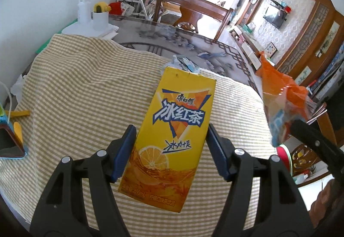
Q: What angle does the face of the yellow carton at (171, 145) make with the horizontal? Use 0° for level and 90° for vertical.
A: 19 degrees
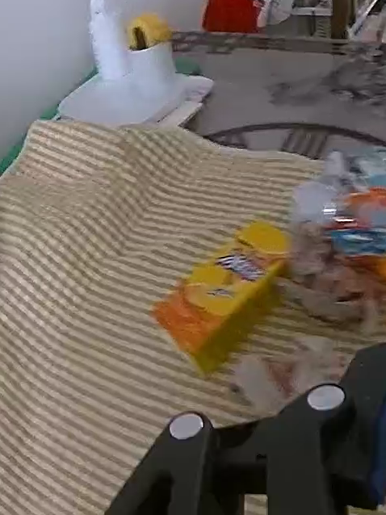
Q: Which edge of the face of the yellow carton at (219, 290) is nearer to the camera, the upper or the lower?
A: lower
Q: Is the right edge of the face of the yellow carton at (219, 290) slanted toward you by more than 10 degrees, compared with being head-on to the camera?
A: yes
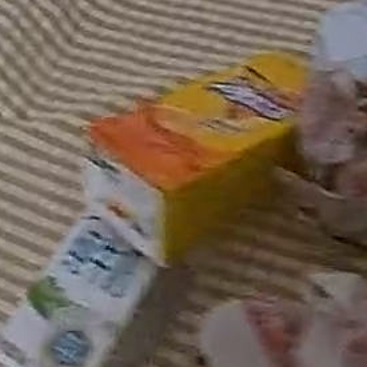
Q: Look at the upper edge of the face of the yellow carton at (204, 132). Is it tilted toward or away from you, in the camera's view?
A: away
